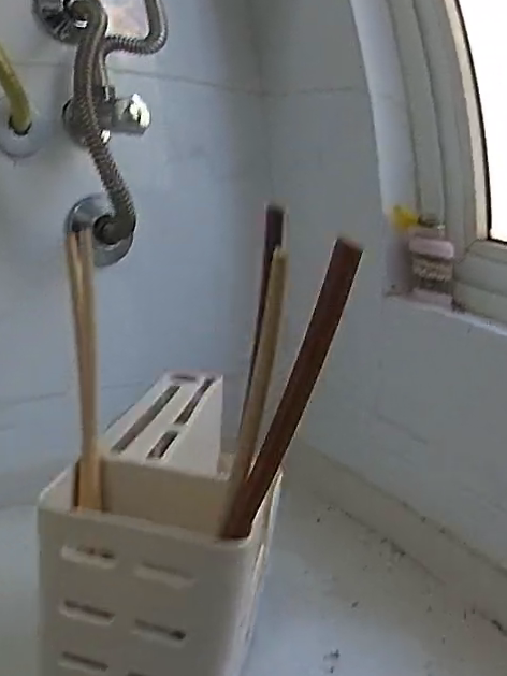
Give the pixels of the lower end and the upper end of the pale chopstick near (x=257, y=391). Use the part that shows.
(x=222, y=533) and (x=280, y=248)
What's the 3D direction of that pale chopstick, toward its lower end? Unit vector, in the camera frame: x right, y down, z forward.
x=-0.20, y=0.91, z=0.36
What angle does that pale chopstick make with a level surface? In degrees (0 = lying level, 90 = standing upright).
76 degrees
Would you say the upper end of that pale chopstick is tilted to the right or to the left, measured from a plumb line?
Right
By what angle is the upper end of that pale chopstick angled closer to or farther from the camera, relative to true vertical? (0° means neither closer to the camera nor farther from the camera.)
Closer by 11 degrees
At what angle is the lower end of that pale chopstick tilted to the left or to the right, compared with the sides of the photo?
Left by 12 degrees
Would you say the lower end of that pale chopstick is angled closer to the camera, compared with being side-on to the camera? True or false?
False
